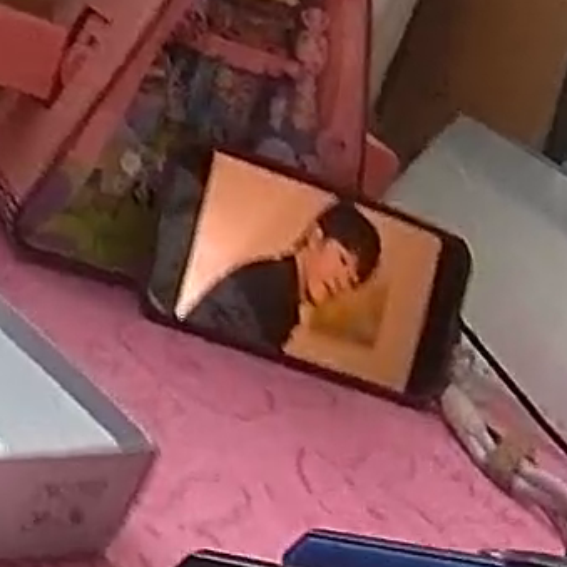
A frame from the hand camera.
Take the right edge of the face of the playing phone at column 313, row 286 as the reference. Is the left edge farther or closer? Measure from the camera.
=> Closer
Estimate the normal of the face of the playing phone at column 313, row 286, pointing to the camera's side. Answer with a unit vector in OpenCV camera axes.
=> [0.40, 0.04, -0.91]
